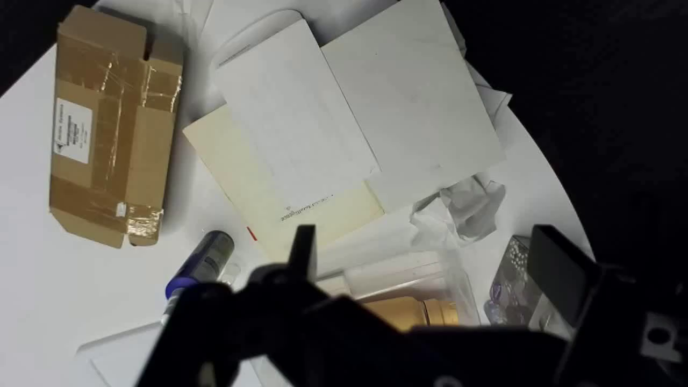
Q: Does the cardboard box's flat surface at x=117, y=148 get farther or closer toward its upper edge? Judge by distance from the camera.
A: closer
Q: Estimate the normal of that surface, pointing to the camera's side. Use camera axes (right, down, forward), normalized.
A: (-0.05, 0.35, -0.94)
